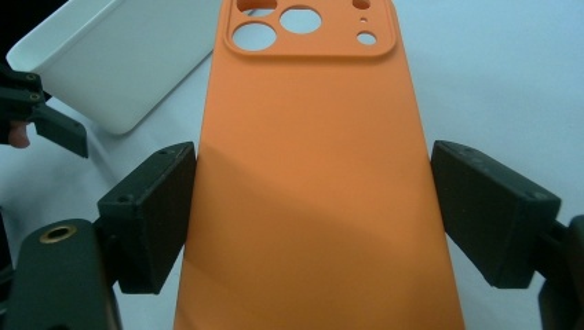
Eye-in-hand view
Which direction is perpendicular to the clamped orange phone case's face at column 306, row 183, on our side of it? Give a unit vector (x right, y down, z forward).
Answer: (-0.01, -0.36, -0.93)
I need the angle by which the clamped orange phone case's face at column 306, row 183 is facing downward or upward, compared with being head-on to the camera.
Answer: 18 degrees upward.
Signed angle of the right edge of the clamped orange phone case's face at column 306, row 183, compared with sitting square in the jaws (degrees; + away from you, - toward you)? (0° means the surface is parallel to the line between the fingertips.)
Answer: -1
